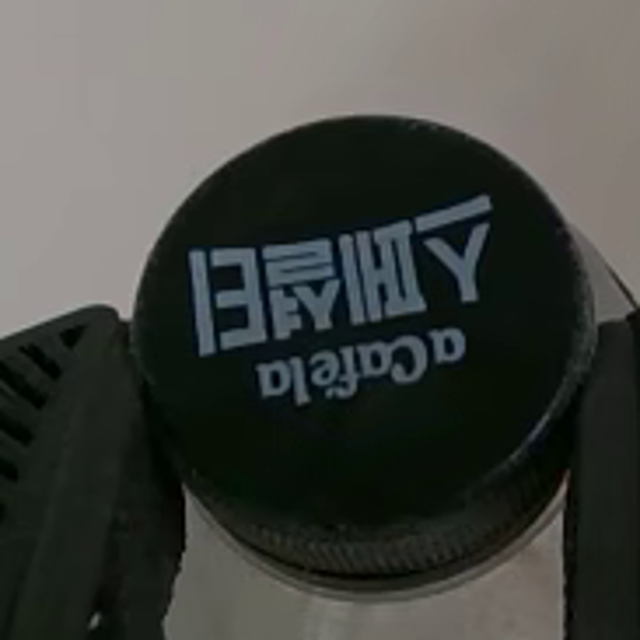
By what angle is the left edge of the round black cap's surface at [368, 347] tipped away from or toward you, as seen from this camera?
away from me by 7°
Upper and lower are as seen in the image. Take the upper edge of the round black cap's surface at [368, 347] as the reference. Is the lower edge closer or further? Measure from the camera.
closer
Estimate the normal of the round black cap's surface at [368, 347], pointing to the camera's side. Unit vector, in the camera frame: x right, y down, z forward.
(-0.14, -0.43, -0.89)
